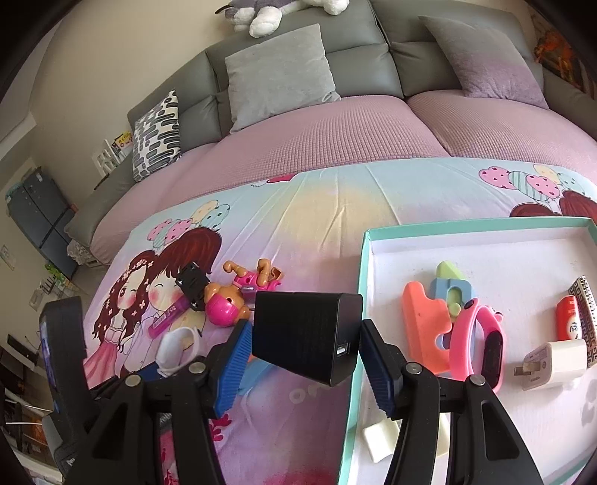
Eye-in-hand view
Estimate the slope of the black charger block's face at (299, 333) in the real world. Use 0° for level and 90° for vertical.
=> 29 degrees.
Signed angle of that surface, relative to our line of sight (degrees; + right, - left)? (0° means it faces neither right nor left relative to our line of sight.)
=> -35
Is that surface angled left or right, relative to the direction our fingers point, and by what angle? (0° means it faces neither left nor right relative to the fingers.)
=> Left by 38 degrees.
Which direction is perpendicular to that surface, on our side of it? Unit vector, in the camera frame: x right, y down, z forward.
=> (-0.58, -0.25, -0.78)
